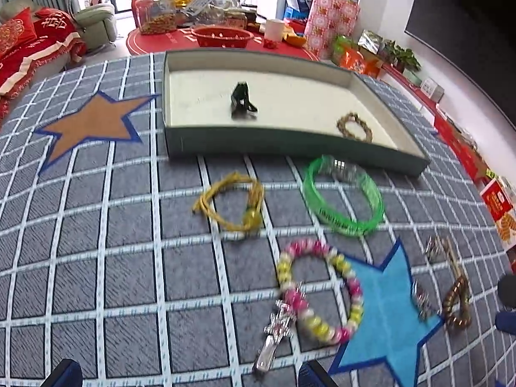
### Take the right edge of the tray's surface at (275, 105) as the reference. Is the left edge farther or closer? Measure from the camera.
closer

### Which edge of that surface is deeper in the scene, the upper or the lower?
upper

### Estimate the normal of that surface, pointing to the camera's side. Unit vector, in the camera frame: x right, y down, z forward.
(0.19, -0.65, -0.74)

